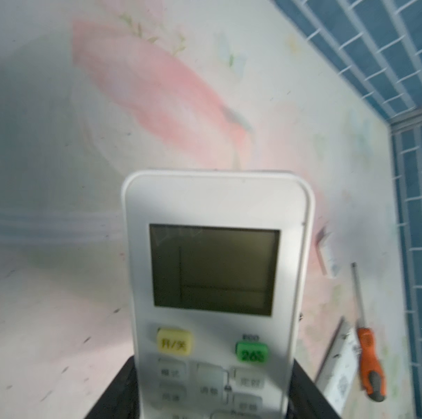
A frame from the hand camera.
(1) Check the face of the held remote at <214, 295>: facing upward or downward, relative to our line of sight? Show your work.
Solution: Normal (right, down, forward): x=-0.07, y=0.19, z=-0.98
Result: Down
